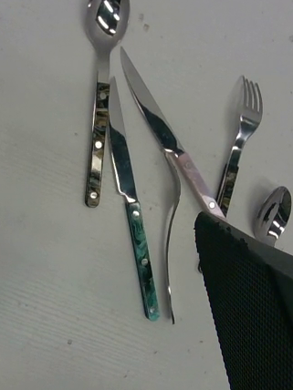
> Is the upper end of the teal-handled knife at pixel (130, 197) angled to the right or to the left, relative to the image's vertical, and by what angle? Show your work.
Ends: upper (106, 79); lower (154, 320)
Result: 11 degrees left
